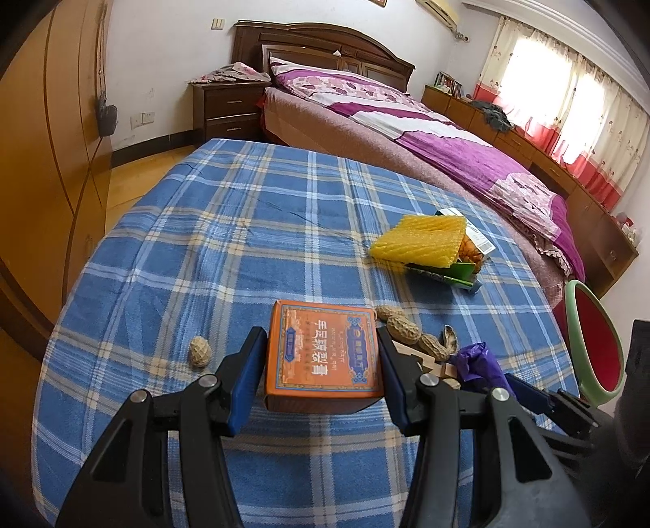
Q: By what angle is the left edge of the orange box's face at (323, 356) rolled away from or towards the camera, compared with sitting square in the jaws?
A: towards by 9°
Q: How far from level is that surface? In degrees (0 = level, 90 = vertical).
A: 3°
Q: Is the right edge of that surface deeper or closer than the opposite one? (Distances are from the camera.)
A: deeper
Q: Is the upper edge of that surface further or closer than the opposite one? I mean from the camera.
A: further
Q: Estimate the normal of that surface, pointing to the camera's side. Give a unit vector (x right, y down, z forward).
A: x=0.17, y=-0.66, z=-0.73
